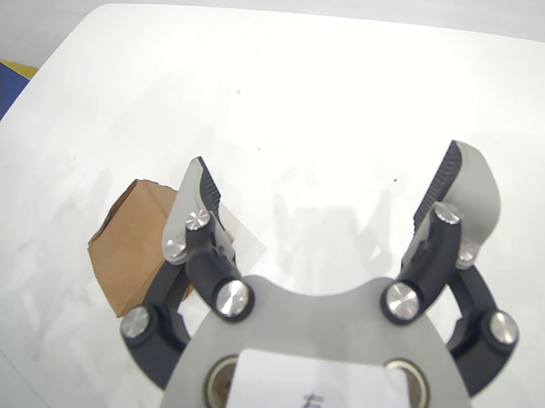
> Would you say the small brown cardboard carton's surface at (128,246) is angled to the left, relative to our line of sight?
yes
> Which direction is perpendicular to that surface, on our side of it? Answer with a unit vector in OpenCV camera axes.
(-0.35, -0.17, -0.92)
